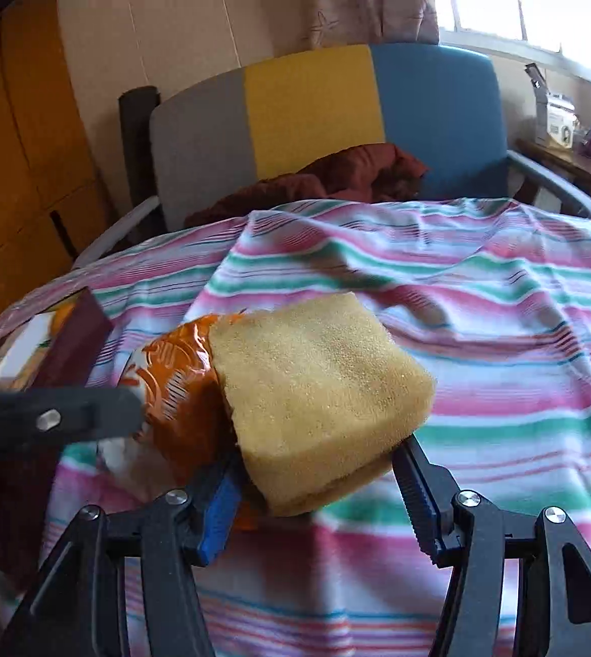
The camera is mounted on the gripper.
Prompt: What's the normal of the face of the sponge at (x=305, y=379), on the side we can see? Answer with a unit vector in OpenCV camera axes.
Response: x=-0.08, y=-0.79, z=-0.61

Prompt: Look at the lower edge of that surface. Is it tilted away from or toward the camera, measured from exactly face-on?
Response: toward

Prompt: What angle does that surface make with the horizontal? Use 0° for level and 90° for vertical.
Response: 8 degrees

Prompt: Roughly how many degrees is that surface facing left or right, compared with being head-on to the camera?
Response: left by 5 degrees

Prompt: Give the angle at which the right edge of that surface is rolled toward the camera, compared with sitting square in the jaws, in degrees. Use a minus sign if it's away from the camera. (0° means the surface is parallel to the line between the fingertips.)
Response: 2

